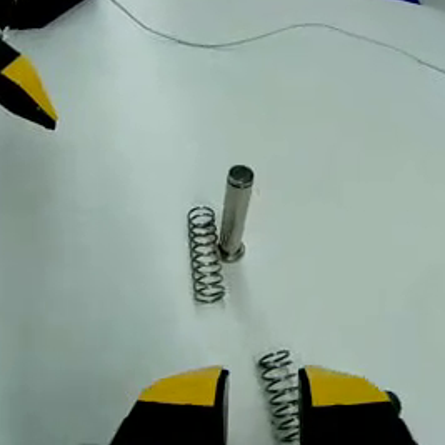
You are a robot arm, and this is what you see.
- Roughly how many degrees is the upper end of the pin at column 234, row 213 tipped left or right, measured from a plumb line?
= Left by 1 degree.
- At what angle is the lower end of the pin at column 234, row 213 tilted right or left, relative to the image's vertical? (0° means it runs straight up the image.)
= Left by 8 degrees.
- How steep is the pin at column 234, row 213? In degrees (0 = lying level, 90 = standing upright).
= 89 degrees.
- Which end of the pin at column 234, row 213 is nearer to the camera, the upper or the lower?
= The upper end.
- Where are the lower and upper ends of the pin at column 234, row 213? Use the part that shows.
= column 227, row 262 and column 241, row 165
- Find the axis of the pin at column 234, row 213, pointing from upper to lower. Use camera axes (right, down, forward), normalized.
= [-0.06, 0.61, 0.79]
